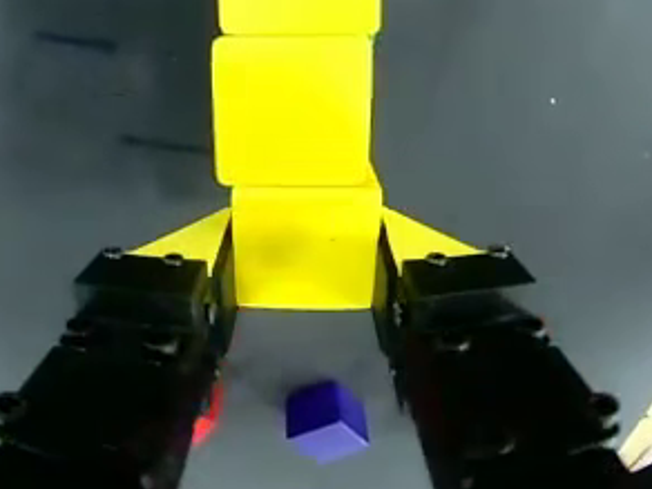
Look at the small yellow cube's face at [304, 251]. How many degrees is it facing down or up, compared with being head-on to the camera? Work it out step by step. Normal (right, down, forward): x=0.02, y=0.48, z=-0.88
Result: down by 30 deg
